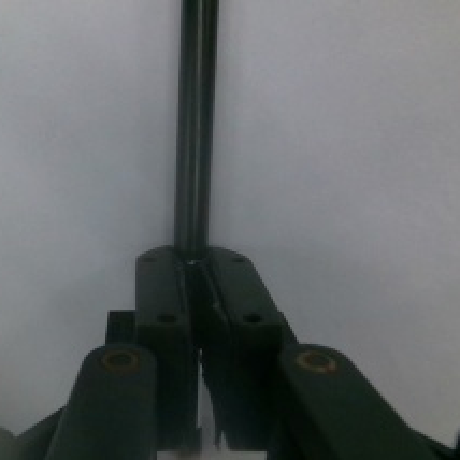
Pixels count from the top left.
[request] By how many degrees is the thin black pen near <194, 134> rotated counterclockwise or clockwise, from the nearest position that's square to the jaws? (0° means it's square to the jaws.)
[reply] clockwise by 2°
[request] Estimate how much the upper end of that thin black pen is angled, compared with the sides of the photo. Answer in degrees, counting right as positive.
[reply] 3
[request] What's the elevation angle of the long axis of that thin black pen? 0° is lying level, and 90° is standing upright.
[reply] 1°
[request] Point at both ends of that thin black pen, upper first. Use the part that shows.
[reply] <201, 1> and <188, 252>
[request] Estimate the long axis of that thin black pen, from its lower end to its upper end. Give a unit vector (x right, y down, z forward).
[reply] [0.06, -0.99, -0.13]
